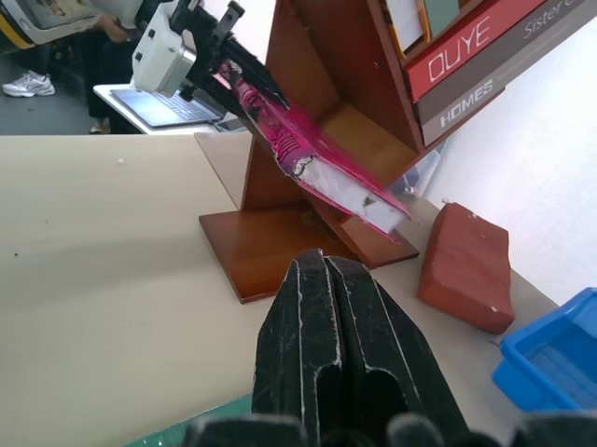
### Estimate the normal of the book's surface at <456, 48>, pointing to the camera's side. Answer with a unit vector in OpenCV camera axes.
(0.47, 0.62, -0.62)

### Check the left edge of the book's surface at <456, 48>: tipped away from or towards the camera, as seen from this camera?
Towards the camera

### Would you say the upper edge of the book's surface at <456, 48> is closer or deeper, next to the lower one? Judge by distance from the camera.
Closer

